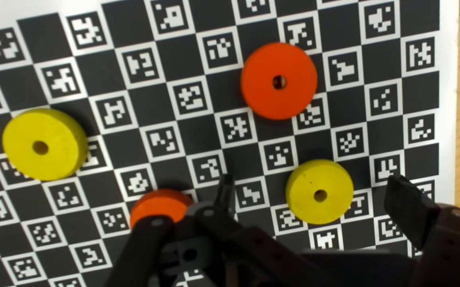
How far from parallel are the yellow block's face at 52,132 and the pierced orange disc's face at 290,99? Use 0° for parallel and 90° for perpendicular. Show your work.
Normal (right, down, forward): [-0.04, 0.25, -0.97]
Other normal: [-0.05, 0.27, -0.96]
Result: 1°
